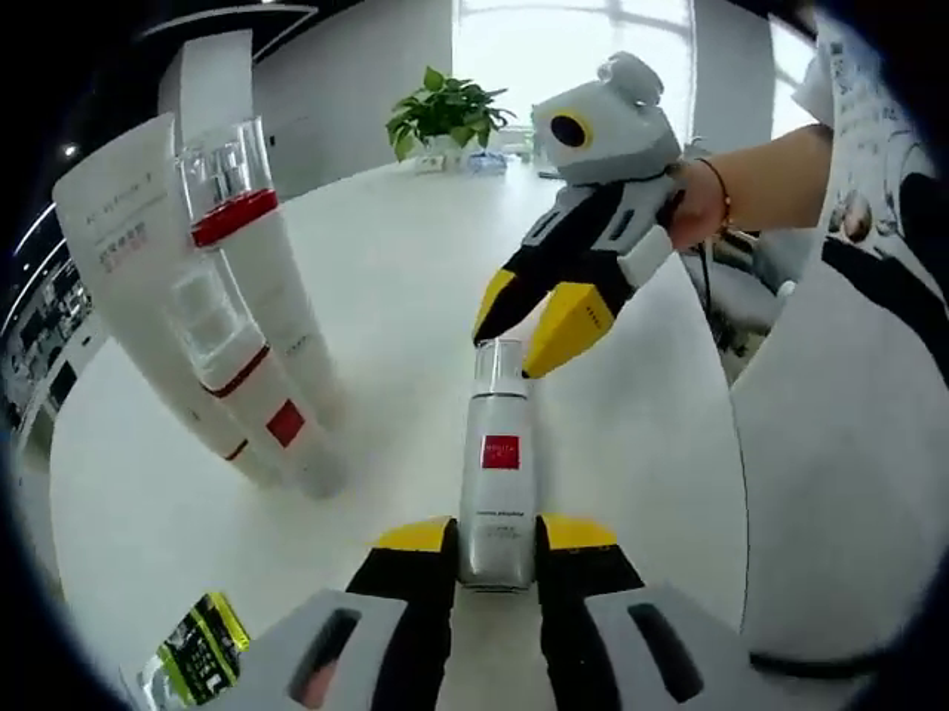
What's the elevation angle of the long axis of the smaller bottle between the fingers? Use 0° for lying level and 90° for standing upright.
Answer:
2 degrees
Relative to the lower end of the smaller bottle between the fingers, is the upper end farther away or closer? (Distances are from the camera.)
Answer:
farther away
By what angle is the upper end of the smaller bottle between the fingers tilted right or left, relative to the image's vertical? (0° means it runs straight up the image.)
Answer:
1 degree left
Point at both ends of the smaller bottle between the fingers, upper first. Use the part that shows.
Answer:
[496, 339] and [498, 589]
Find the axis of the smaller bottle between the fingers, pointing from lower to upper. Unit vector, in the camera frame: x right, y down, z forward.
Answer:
[0.04, -0.69, 0.72]
